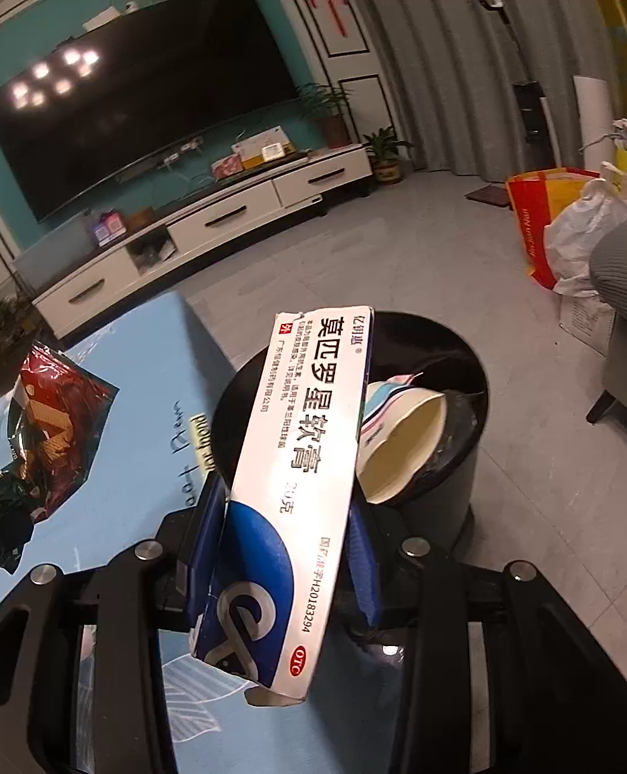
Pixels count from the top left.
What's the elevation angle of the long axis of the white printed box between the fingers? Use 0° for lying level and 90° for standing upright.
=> 15°.
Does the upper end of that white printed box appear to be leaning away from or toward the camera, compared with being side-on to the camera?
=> Away.
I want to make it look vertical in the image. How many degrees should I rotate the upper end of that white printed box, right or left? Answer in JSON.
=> {"turn": "left", "degrees": 12}
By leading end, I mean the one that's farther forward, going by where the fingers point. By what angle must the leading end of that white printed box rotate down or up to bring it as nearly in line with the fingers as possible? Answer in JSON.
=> {"turn": "down", "degrees": 48}
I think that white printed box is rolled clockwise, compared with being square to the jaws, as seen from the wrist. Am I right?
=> Yes.
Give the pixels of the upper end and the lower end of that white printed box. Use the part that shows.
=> <329, 299> and <244, 689>
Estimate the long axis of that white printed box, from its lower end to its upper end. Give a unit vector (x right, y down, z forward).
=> x=0.17, y=-0.87, z=0.46
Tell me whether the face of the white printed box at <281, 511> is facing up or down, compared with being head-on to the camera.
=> Up.
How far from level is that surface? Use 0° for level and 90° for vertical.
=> 15°.
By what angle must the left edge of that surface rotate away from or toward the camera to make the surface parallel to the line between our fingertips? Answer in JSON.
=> {"turn": "toward", "degrees": 24}
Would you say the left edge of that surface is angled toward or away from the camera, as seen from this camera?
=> Away.
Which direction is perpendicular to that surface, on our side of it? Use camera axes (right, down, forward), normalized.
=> x=-0.35, y=-0.49, z=-0.80
